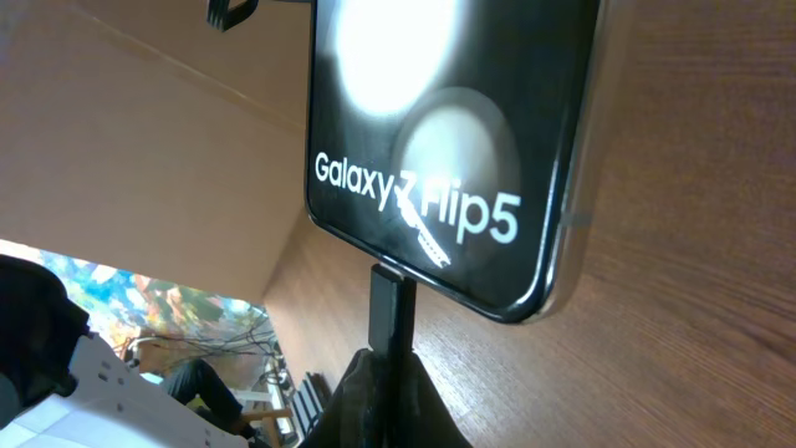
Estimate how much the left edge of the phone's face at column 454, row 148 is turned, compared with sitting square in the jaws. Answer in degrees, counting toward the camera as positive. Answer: -49
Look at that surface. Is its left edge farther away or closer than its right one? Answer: farther away
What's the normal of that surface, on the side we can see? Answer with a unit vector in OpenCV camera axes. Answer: (-0.76, 0.04, -0.65)
